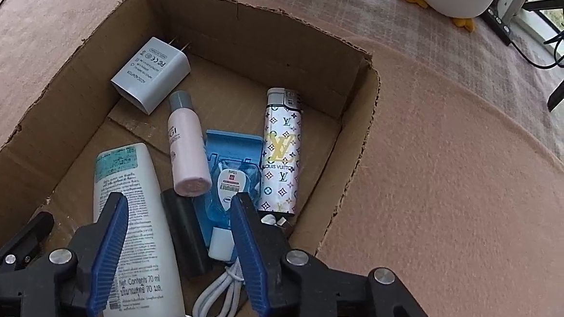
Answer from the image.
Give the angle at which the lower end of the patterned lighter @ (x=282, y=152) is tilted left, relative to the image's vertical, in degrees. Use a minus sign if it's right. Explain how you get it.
Ends: lower (x=277, y=217); upper (x=283, y=87)
Result: 3
